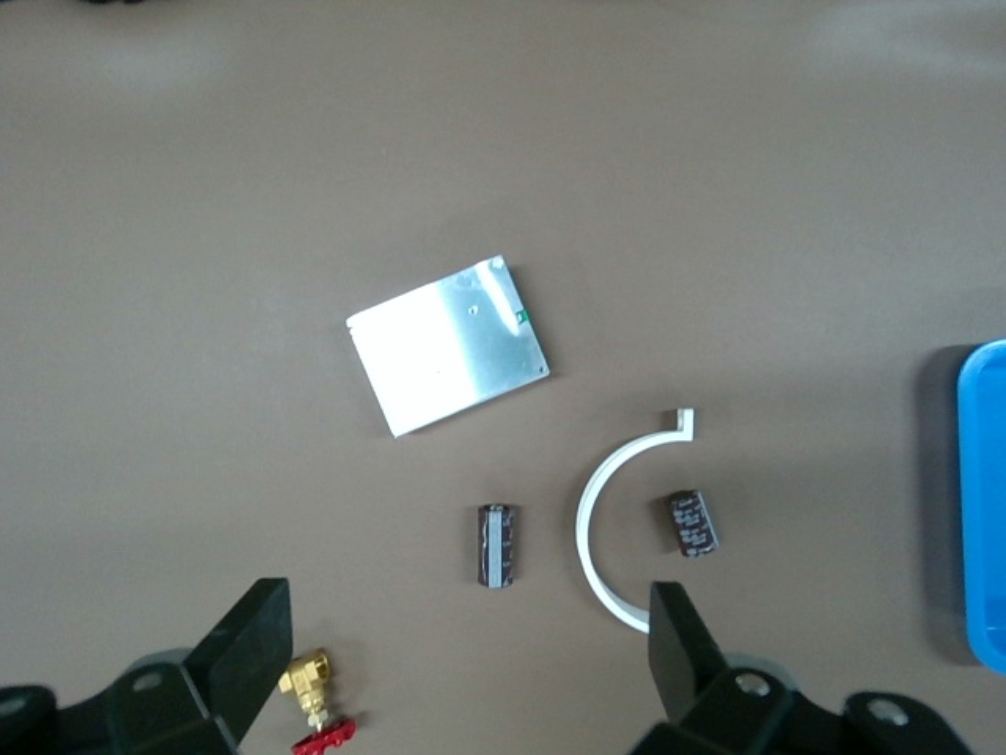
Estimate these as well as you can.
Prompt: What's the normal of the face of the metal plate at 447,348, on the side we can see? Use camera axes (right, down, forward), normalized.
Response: [-0.01, 0.02, -1.00]

